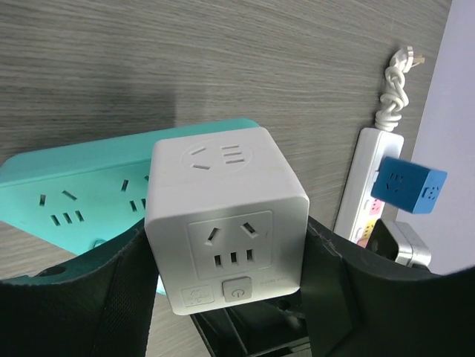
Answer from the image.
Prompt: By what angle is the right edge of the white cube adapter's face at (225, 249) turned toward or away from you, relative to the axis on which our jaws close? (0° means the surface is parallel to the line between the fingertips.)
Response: 10 degrees away from me

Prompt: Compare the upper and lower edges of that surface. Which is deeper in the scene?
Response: the lower edge

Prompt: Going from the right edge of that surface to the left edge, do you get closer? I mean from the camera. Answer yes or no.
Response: yes

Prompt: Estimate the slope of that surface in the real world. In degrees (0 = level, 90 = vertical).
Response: 29 degrees

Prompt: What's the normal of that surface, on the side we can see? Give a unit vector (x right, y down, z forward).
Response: [0.18, 0.50, -0.85]

